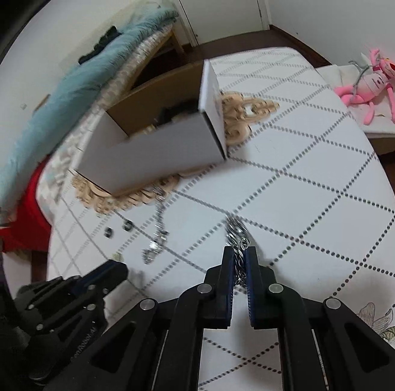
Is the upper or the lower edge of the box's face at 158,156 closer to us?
upper
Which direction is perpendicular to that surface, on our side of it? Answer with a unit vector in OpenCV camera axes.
[0.02, 0.89, -0.46]
